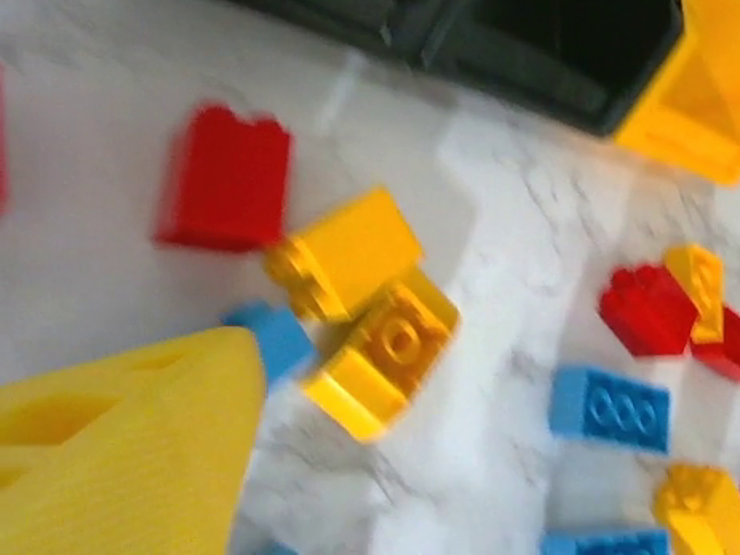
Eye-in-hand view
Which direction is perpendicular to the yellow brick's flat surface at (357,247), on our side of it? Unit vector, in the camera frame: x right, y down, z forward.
(0.48, -0.09, -0.88)
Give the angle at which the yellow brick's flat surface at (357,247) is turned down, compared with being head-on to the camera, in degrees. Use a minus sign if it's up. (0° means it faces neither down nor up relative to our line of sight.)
-8
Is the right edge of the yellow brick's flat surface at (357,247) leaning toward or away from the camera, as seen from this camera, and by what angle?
Away by 28 degrees
